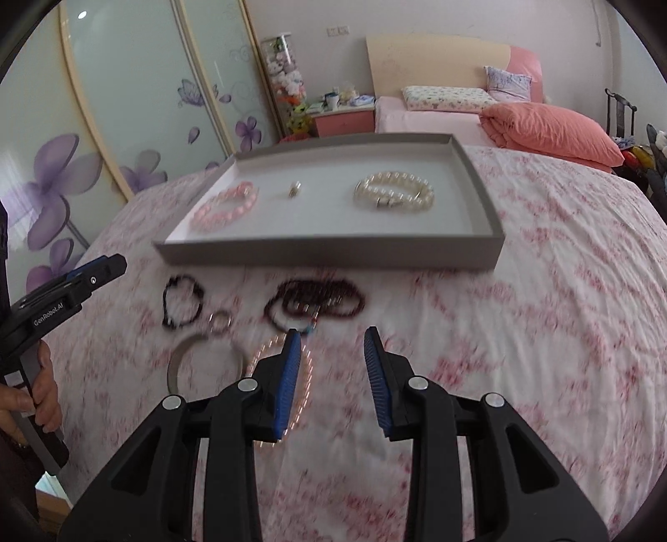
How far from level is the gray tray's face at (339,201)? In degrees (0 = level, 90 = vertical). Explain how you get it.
Normal (right, down, forward): x=-0.18, y=-0.64, z=-0.74
Up: x=-0.18, y=-0.66, z=-0.73
Result: 1°
